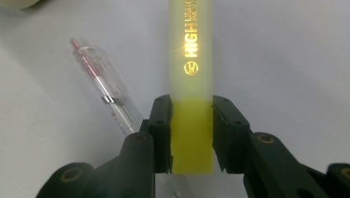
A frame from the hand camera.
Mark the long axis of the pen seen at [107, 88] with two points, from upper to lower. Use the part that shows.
[76, 37] and [134, 133]

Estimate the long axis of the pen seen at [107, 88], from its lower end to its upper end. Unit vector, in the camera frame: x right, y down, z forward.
(-0.55, -0.82, 0.15)

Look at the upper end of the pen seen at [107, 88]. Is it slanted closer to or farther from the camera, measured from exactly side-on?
Farther from the camera

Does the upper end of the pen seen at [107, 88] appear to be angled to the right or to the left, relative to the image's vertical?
To the left

